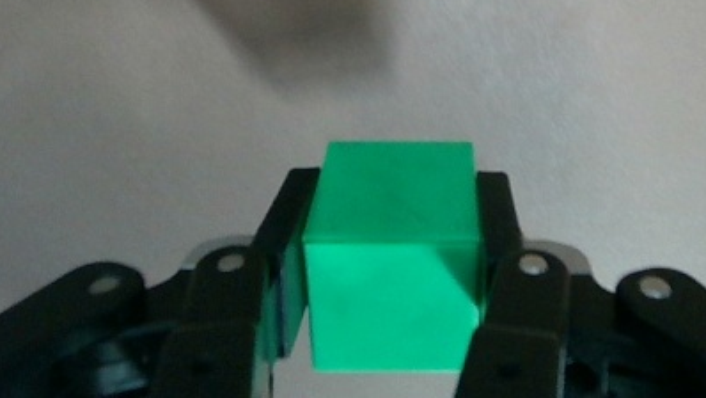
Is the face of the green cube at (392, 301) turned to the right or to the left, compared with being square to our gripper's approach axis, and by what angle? 1° right
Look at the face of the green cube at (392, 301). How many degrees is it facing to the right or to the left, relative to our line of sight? 3° left
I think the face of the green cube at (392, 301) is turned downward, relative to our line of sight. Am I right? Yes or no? yes
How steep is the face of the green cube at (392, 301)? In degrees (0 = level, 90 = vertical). 13°
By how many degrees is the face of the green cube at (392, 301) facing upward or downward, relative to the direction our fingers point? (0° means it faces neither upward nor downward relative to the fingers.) 12° down
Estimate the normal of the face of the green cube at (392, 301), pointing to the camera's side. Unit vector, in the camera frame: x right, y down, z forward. x=-0.09, y=0.57, z=-0.82
